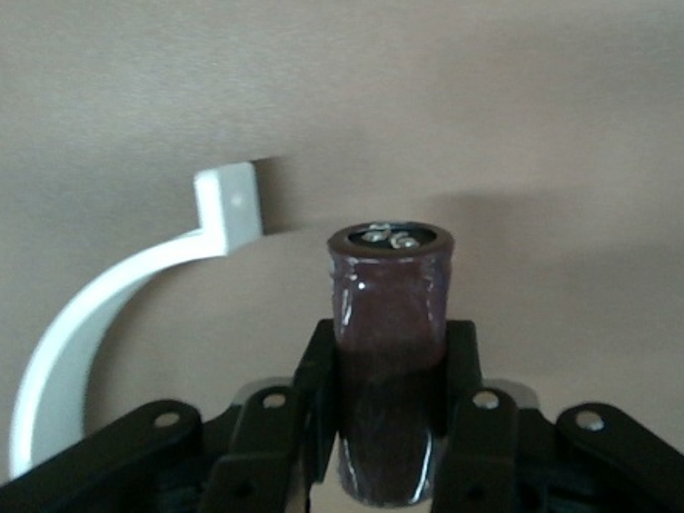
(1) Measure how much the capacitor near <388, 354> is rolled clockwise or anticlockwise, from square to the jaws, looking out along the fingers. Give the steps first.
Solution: Ends: lower <388, 506>; upper <389, 221>
Axis, upper to lower (right, down, forward): [0.02, 0.96, 0.28]
Fingers: [0.15, -0.26, 0.95]
Result: 2 degrees clockwise.
